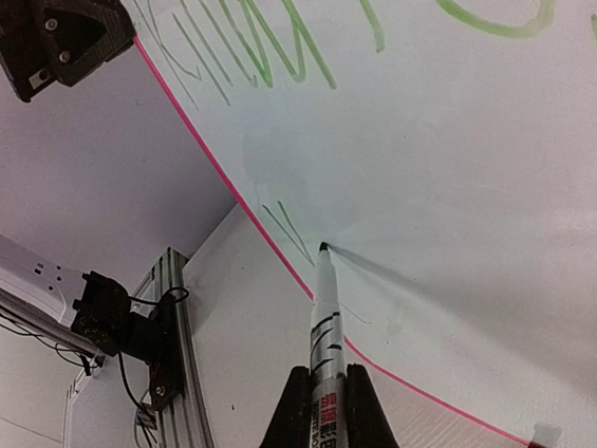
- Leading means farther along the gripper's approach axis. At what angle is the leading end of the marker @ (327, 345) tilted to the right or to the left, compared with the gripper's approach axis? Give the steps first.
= Ends: upper (325, 242); lower (328, 447)
Axis, lower to upper (right, down, forward): x=0.06, y=-0.48, z=0.88
Fingers: x=0.07, y=-0.51, z=0.86
Result: Left by 1 deg
